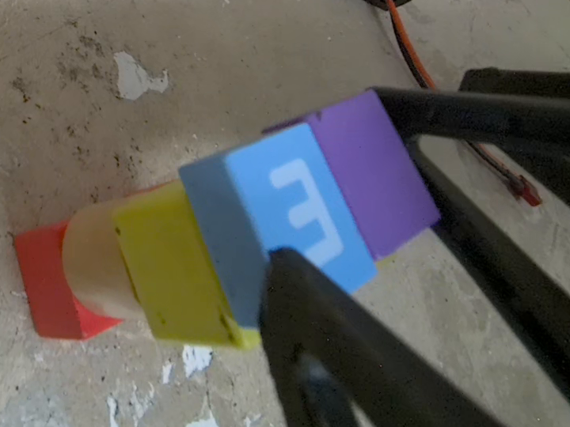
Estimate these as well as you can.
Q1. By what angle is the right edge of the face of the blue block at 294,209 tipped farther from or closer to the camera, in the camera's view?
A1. Farther by 50°.

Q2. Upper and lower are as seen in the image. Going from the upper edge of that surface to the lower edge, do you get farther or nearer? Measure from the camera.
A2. Nearer.

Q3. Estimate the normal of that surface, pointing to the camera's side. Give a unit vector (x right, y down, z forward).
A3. (0.74, -0.17, -0.65)

